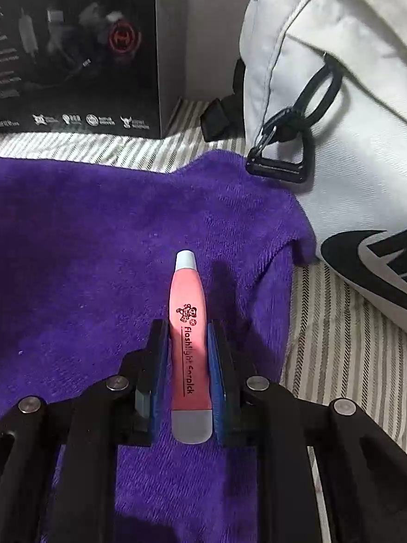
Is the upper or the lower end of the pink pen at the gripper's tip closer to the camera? The lower end.
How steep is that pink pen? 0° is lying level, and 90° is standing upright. 1 deg.
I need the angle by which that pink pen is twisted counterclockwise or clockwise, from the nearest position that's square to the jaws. Counterclockwise by 4 deg.
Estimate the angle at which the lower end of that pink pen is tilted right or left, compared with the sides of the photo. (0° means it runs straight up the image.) Right by 3 deg.
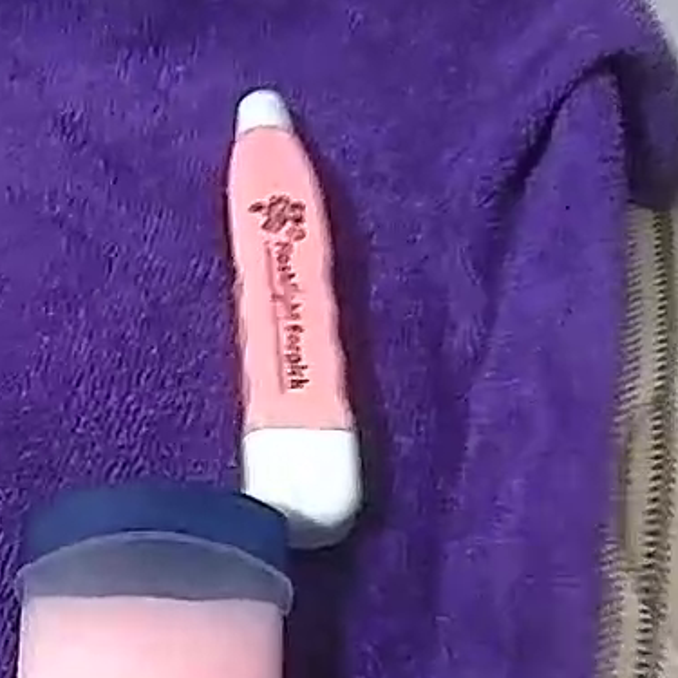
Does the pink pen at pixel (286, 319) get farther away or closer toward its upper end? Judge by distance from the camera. Farther away.
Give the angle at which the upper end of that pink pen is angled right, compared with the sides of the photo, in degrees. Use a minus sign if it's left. -5
